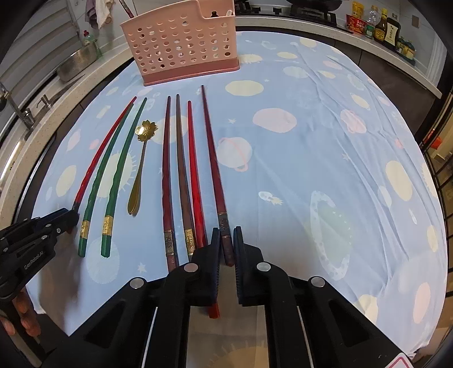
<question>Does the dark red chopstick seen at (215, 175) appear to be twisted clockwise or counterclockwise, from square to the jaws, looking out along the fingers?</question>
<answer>CCW</answer>
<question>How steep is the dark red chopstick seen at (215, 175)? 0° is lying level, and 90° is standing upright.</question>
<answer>0 deg</answer>
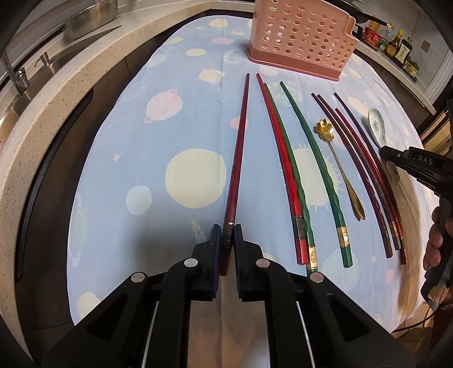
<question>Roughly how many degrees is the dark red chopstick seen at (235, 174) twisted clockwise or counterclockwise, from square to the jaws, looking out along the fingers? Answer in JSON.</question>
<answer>{"direction": "CW", "degrees": 10}</answer>
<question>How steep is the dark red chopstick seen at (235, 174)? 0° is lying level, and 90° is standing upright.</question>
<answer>0 deg</answer>
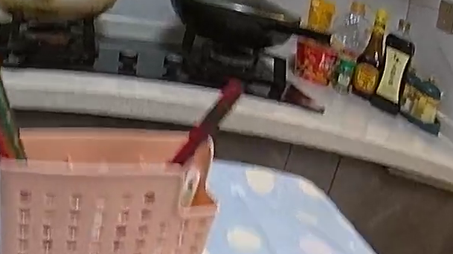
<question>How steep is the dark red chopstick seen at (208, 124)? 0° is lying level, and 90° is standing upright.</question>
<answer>63 deg</answer>
